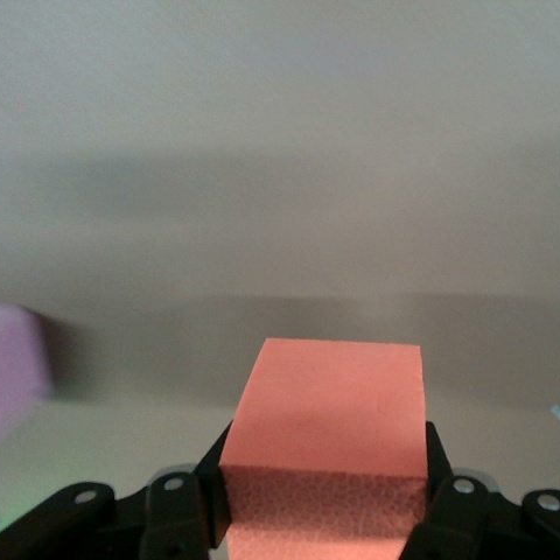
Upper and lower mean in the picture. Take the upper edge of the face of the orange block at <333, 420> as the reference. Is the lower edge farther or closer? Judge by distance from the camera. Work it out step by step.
Normal (right, down, forward): [-0.05, -0.89, -0.46]
Result: Closer

